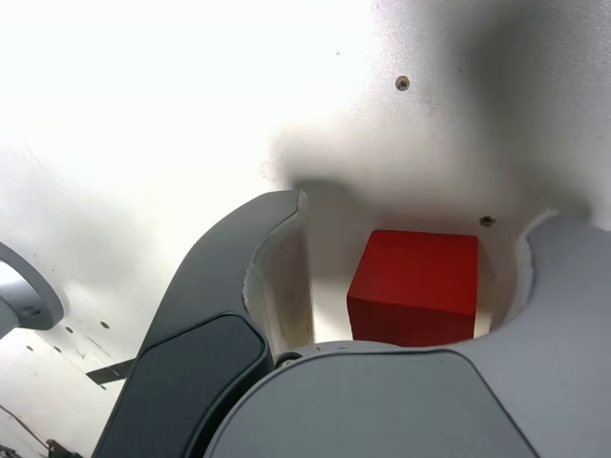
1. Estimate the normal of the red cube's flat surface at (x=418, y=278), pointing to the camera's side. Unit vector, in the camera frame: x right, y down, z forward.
(-0.15, -0.83, -0.54)
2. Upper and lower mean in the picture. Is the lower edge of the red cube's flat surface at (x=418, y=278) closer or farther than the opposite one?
Closer.
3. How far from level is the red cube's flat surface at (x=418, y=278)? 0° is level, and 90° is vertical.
90 degrees.
